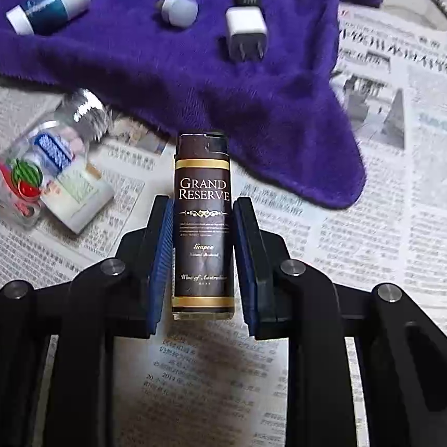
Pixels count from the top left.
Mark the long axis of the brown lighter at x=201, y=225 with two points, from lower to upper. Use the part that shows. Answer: x=203, y=318 and x=199, y=130
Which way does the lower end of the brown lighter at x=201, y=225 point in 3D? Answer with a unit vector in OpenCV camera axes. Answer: x=0.05, y=0.97, z=-0.26
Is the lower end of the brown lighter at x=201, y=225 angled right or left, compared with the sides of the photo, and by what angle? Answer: 1 deg right
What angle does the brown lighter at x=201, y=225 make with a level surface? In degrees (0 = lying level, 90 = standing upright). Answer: 4 deg
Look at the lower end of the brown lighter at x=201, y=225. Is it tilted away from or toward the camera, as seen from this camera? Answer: toward
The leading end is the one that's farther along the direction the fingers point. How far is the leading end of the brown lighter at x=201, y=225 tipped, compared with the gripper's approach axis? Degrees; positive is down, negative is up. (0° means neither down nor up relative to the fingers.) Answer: -43
